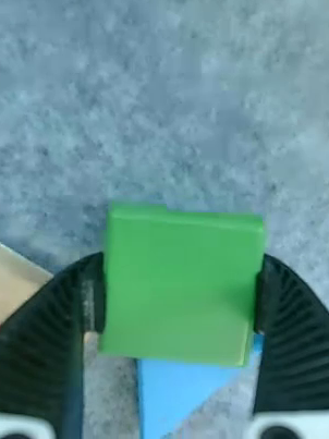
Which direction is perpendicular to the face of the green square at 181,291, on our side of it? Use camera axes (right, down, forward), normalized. [-0.07, 0.26, -0.96]
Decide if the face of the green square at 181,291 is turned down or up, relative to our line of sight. down
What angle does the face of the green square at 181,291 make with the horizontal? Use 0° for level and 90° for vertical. 7°
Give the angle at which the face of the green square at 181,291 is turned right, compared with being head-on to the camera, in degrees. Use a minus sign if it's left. -2
